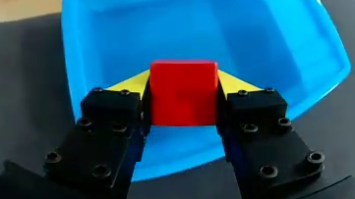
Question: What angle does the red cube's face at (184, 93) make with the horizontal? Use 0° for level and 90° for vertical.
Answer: 19°

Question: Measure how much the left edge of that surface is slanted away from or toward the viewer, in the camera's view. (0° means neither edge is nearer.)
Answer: 0°

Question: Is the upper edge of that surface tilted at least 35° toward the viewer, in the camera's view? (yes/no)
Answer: No

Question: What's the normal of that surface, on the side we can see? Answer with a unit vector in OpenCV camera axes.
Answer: x=-0.03, y=0.25, z=-0.97

